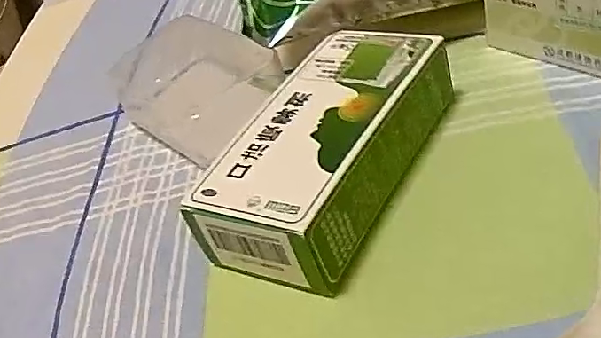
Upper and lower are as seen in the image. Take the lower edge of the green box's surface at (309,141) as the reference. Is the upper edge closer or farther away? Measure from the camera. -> Farther away.
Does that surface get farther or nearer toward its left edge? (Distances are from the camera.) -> Farther.
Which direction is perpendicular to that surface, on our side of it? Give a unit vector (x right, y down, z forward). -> [-0.28, -0.74, -0.61]
